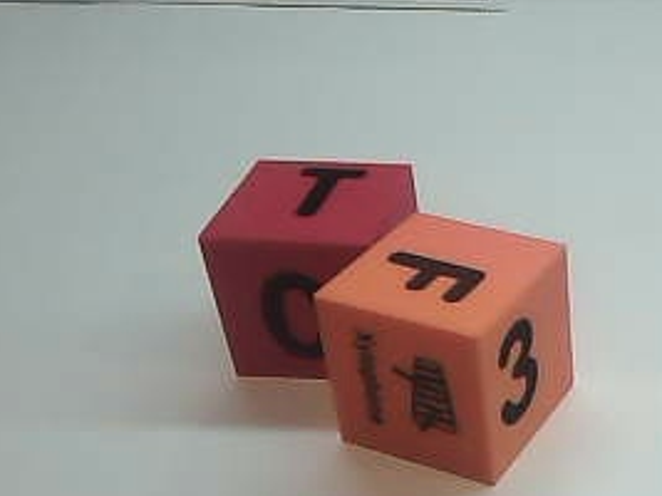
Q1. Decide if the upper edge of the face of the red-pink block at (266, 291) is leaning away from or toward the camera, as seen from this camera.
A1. Toward the camera

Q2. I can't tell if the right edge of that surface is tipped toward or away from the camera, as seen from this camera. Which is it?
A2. Toward the camera

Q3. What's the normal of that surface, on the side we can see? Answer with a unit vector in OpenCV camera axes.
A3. [-0.30, 0.51, -0.80]

